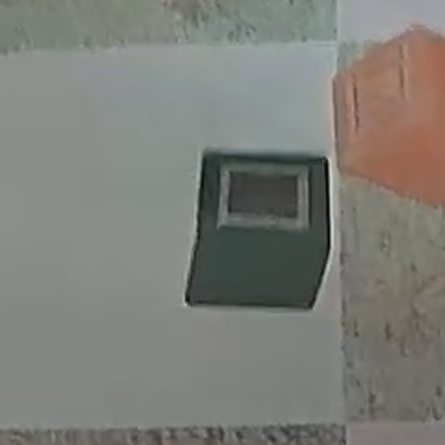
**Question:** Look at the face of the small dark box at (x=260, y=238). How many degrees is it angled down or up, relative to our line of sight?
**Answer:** up by 22 degrees

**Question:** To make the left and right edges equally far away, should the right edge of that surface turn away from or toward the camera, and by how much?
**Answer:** turn it away from the camera by 4 degrees

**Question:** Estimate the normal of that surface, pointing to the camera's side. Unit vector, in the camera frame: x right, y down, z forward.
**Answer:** [-0.09, -0.39, -0.92]

